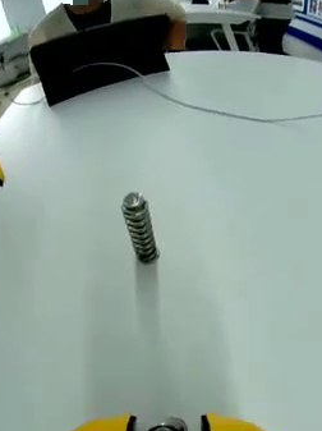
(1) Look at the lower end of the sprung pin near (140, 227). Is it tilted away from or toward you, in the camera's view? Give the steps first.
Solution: Ends: lower (149, 262); upper (130, 192)
Axis, upper to lower (right, down, forward): x=0.11, y=0.67, z=0.74
Result: Away from me.
